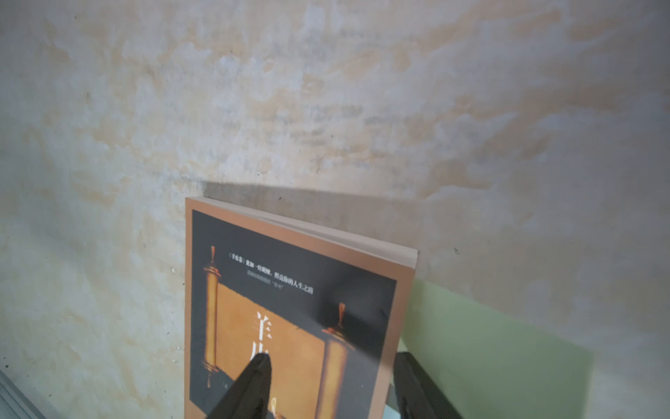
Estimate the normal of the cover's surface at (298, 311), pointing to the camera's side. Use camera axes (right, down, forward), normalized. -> x=-0.43, y=0.12, z=-0.90
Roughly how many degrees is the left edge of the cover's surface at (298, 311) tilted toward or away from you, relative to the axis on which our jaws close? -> 26° away from me
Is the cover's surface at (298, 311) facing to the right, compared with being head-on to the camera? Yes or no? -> no
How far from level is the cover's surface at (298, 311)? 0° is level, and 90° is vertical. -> 4°
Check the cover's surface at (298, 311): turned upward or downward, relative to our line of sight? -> downward
